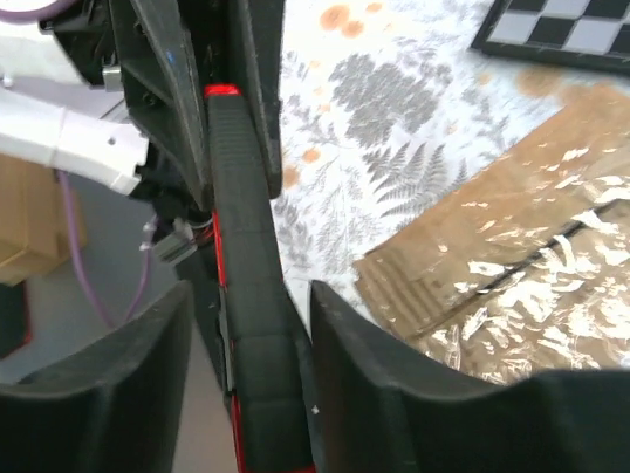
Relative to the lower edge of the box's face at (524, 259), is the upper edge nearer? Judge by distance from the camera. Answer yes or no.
No.
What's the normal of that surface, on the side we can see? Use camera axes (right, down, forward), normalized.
x=-0.37, y=-0.34, z=-0.86
